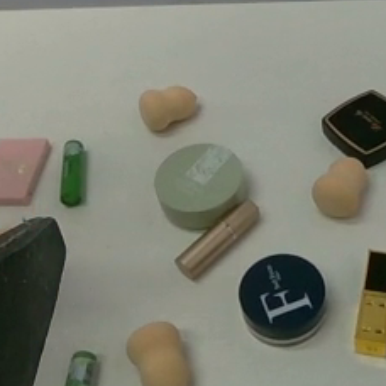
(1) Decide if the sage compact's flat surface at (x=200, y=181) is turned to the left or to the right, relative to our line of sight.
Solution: left
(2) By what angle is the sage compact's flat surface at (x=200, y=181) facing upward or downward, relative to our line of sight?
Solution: up by 38°
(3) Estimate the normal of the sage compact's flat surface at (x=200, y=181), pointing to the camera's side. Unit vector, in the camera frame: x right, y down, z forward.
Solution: (-0.20, -0.60, -0.78)
